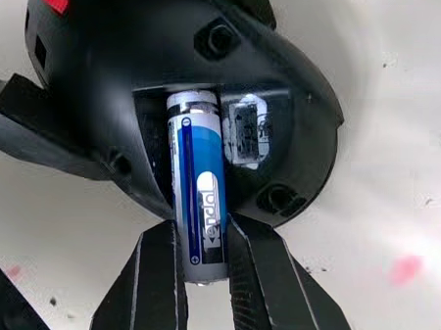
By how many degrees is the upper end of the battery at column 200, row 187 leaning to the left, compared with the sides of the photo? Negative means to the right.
4
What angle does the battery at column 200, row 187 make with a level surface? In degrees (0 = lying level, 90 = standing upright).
14 degrees
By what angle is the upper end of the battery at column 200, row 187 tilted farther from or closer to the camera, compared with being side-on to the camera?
farther by 7 degrees
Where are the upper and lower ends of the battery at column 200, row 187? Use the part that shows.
column 193, row 90 and column 206, row 283
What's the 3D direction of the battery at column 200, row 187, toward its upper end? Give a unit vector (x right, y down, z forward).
(-0.08, -0.98, 0.17)
